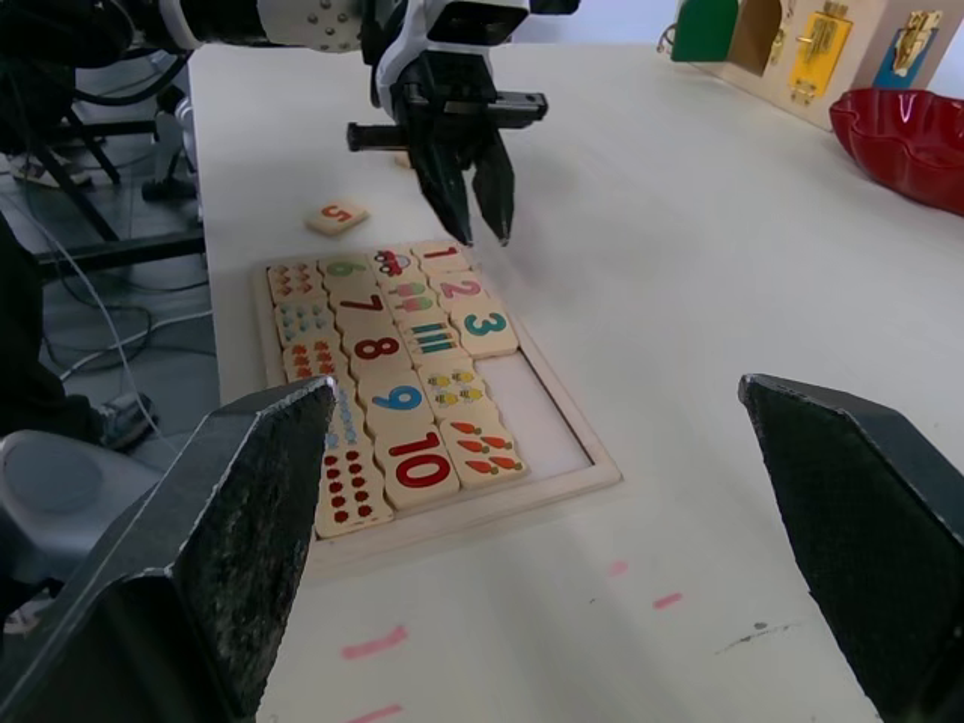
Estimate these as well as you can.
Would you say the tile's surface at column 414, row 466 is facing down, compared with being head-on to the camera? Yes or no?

no

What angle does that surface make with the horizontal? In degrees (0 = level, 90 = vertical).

1 deg

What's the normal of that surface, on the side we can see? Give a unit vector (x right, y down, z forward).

x=0.07, y=-0.75, z=-0.66

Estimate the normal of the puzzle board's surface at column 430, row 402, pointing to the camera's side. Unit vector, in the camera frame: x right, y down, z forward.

x=0.09, y=-0.75, z=-0.66

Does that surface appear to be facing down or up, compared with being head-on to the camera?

up

